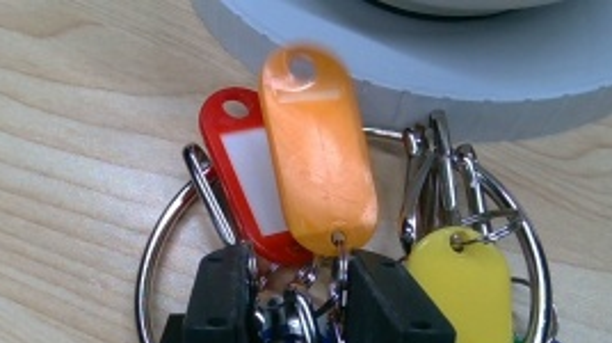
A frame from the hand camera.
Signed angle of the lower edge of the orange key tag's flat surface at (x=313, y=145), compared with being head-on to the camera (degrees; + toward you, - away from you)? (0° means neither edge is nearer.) 26
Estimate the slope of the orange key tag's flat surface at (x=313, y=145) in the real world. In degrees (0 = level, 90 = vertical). 13 degrees
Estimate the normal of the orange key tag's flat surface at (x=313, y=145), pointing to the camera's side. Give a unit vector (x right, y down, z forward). [0.06, -0.39, -0.92]
